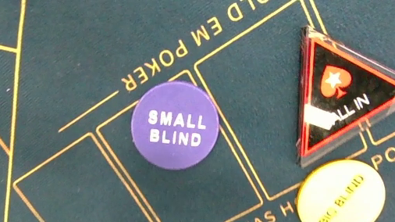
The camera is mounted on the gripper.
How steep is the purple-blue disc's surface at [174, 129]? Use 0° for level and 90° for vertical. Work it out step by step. Normal (right, down, forward): [0.08, 0.12, -0.99]
Up: [0.08, 0.13, -0.99]
Result: 0 deg
